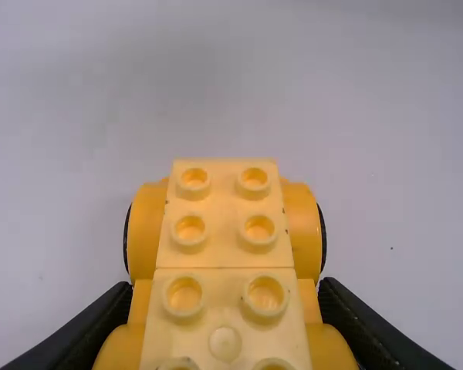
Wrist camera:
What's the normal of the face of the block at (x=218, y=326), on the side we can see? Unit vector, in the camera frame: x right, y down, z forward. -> [0.04, -0.66, -0.75]
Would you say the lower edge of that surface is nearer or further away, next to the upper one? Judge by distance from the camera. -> nearer
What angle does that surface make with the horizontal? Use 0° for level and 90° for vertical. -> 2°
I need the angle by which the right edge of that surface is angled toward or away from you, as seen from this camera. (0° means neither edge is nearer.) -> 0°
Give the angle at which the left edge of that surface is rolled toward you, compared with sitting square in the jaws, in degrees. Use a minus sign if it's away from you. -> 2
